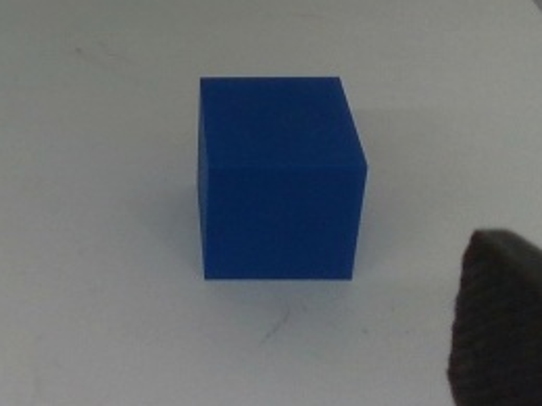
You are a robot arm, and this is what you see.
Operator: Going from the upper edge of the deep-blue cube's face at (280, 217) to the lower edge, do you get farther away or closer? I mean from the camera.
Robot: Farther away.
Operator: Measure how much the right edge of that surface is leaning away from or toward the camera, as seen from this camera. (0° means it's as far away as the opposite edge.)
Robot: 8° away.
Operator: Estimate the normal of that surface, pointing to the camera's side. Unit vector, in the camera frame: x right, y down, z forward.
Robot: x=0.09, y=0.68, z=-0.73
